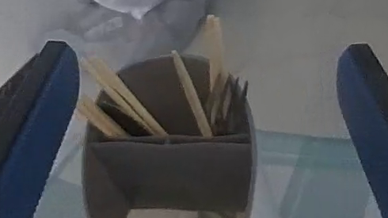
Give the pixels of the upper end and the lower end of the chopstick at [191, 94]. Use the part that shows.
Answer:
[173, 50] and [209, 137]
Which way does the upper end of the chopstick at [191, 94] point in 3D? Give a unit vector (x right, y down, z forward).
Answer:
(-0.36, -0.92, 0.14)
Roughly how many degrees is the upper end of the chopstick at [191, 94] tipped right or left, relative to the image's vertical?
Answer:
left by 22 deg
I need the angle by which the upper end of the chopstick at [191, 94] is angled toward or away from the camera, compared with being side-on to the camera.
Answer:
away by 10 deg
